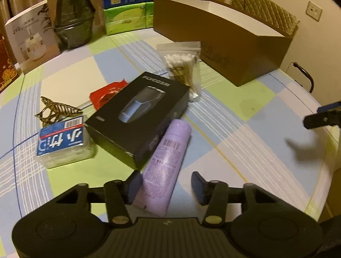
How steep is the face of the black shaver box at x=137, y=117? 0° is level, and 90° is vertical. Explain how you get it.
Normal (right, down, forward): x=0.07, y=-0.60, z=-0.79
Up: x=0.07, y=-0.58, z=-0.81
Result: 2°.

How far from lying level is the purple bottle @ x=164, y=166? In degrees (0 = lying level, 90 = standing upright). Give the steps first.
Ends: lower x=147, y=211; upper x=181, y=120
Axis, upper to lower (right, down, forward): x=-0.32, y=0.82, z=-0.48
Up: x=0.07, y=-0.58, z=-0.81
Result: 6°.

